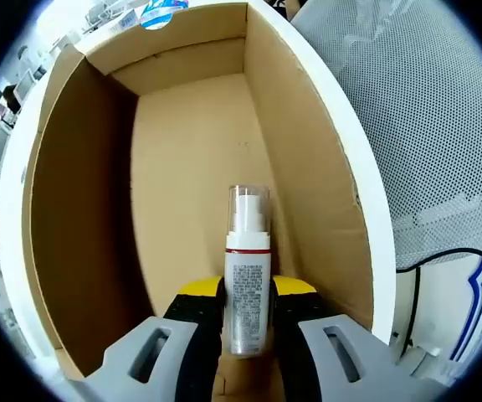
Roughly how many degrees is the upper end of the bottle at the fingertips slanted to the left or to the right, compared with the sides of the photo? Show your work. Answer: Ends: upper column 249, row 185; lower column 244, row 356
Result: 2 deg right
